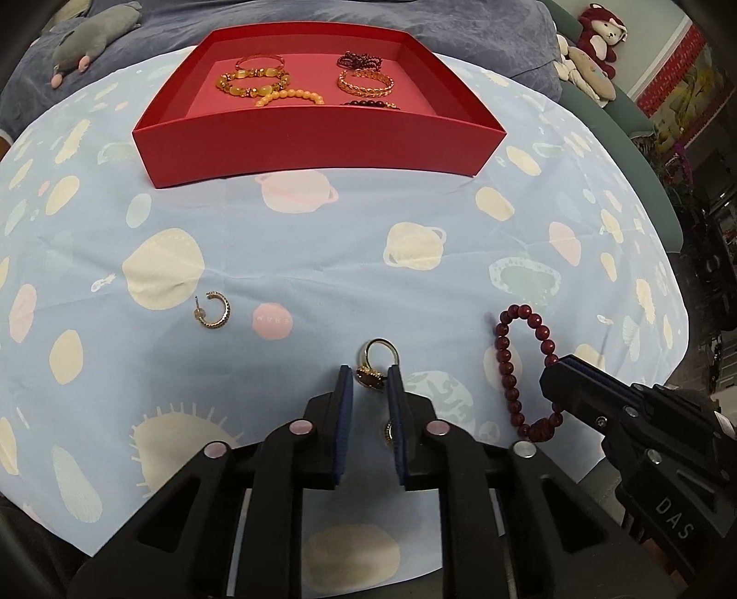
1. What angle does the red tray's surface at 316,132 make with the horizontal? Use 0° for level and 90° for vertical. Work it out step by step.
Normal (right, down, forward): x=0.20, y=0.93, z=-0.32
Up: x=0.21, y=-0.36, z=-0.91
Result: 90°
